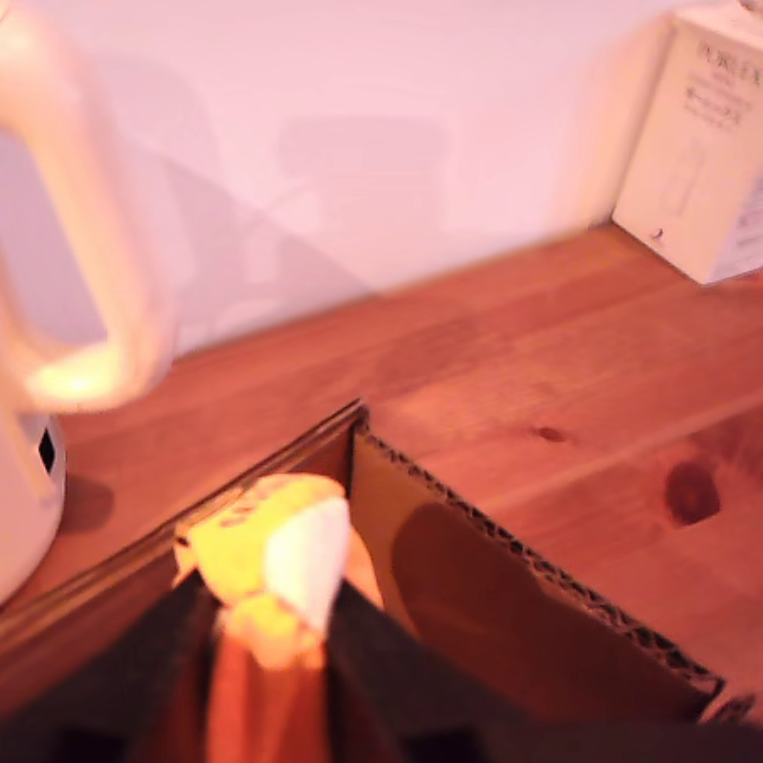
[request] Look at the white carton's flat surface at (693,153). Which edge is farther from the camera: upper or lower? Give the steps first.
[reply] Normal (right, down, forward): x=-0.85, y=0.33, z=-0.41
Result: Lower
